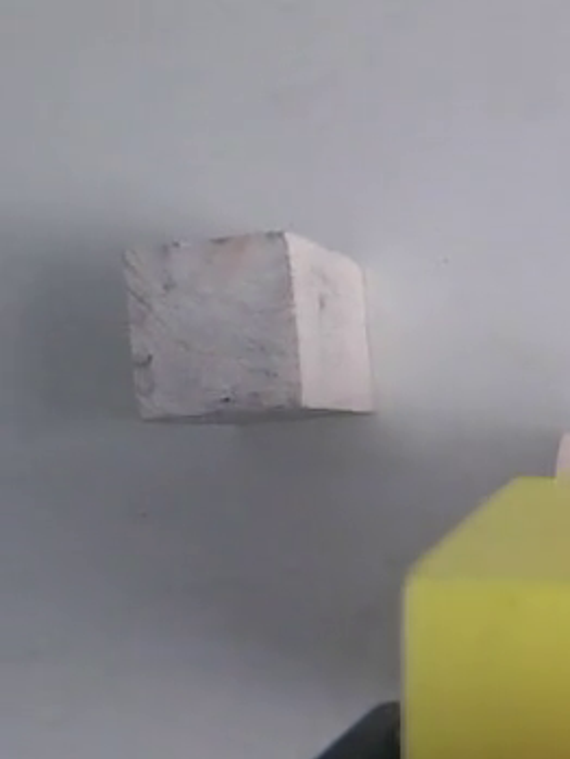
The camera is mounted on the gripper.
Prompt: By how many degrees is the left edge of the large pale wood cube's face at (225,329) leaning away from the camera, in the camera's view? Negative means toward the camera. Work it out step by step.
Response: Normal (right, down, forward): [-0.45, -0.02, -0.89]
Result: 30

